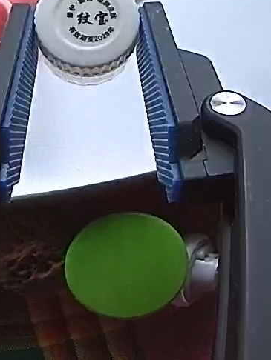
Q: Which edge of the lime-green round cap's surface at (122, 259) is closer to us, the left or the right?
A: The left edge.
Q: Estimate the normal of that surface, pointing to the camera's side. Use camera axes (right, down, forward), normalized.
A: (0.17, -0.14, -0.98)
